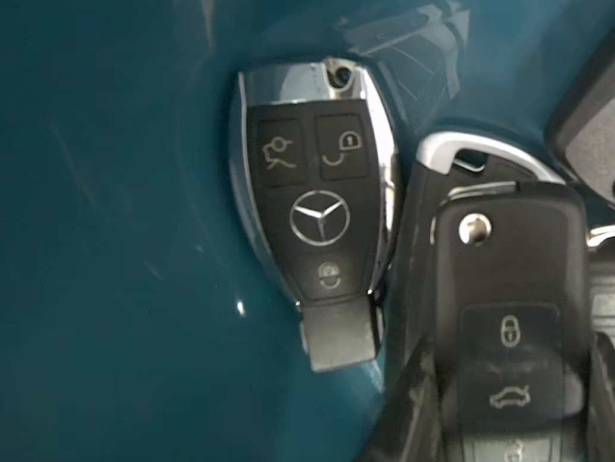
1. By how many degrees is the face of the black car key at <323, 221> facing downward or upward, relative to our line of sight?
26° downward
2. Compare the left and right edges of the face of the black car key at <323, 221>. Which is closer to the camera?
the right edge
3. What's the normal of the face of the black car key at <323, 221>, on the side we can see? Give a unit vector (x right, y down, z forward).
(-0.28, 0.45, -0.85)
